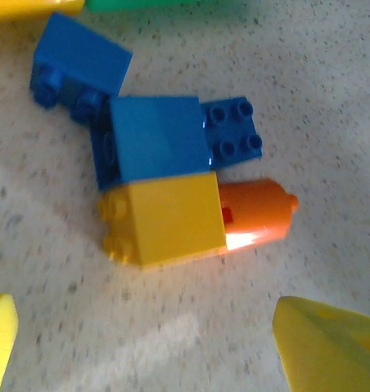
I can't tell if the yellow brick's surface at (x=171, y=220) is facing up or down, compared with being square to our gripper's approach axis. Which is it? up
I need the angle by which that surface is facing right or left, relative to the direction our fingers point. 27 deg right
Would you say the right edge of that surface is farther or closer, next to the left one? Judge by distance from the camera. farther
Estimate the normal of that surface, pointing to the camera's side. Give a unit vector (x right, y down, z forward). (0.51, -0.09, -0.86)
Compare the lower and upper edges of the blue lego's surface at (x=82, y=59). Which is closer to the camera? the lower edge
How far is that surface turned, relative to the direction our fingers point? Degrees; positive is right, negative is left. 25
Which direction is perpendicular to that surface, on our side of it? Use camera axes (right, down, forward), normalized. (0.48, -0.07, -0.87)
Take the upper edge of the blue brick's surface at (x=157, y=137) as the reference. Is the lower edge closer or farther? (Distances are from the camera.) closer
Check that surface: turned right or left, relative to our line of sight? right
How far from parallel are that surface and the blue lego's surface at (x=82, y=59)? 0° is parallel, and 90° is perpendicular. 2 deg
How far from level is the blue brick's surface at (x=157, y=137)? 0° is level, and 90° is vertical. 0 deg
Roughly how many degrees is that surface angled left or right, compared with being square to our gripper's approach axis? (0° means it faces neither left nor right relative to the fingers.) 27 deg right
